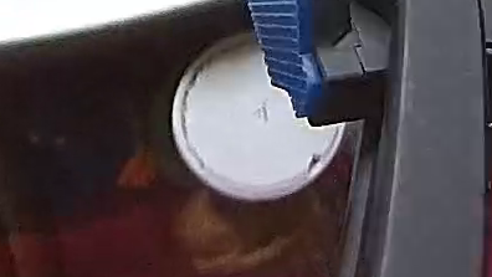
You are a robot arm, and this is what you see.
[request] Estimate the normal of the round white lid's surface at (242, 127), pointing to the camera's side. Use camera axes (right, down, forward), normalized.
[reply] (0.29, -0.05, -0.96)
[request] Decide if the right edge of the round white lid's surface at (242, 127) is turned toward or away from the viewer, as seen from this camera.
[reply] away from the viewer
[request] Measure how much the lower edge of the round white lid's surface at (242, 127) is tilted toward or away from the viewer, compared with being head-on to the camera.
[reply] toward the viewer by 4 degrees
